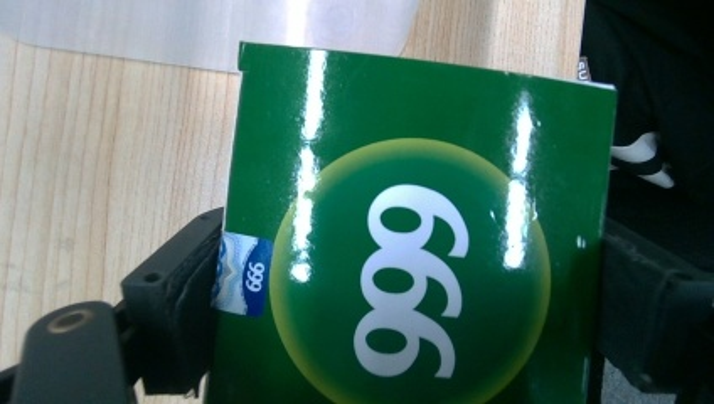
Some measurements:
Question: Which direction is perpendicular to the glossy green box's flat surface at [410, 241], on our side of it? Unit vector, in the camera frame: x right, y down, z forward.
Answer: (-0.02, 0.02, -1.00)

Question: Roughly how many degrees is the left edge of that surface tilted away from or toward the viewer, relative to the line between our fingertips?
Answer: 1 degree away

